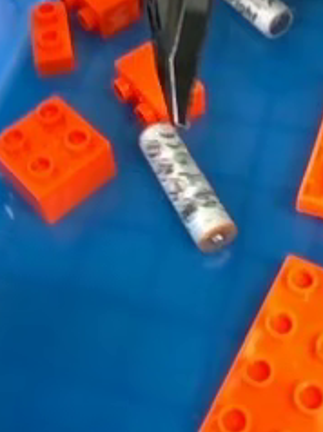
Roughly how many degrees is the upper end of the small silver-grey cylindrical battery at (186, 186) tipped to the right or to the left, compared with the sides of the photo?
32° left

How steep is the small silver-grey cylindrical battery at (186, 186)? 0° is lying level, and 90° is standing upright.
2°

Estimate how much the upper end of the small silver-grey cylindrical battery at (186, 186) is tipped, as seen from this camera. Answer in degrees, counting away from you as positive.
26

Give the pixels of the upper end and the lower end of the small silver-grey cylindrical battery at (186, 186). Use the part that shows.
(148, 126) and (224, 247)

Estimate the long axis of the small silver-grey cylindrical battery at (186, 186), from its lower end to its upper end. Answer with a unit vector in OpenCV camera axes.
x=-0.46, y=-0.78, z=0.42

